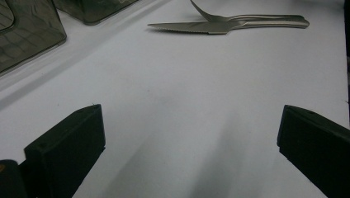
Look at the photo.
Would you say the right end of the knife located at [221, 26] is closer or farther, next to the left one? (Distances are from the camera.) Farther
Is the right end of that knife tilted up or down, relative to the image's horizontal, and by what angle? Up by 3°
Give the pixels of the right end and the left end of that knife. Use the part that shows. [309, 21] and [148, 30]
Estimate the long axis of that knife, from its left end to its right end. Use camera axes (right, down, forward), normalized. (0.95, -0.16, 0.27)
